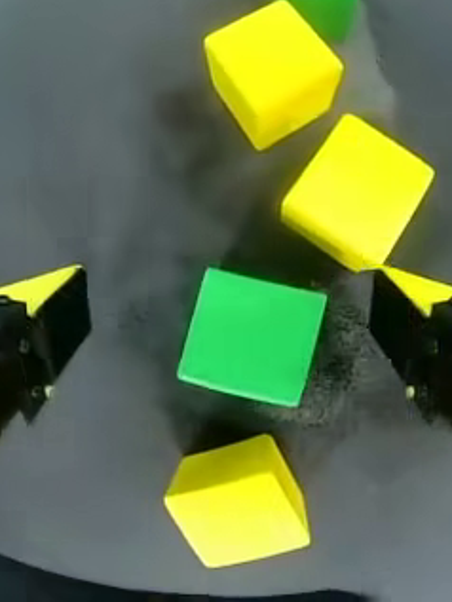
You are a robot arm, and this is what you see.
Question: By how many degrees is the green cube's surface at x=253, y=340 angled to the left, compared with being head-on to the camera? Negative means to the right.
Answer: 3

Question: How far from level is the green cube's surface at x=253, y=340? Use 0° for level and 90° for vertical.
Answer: 4 degrees.

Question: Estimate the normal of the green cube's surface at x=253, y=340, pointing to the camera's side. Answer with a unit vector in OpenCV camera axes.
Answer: [-0.12, -0.03, -0.99]

